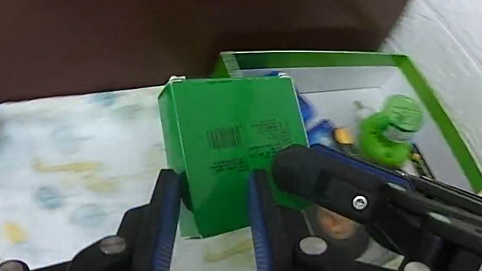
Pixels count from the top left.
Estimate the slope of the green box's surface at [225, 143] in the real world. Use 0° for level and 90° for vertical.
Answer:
17°
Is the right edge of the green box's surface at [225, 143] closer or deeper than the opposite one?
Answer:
Deeper
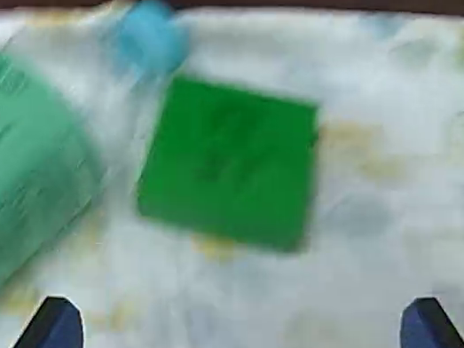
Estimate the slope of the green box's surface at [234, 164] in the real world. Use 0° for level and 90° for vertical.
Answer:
2°
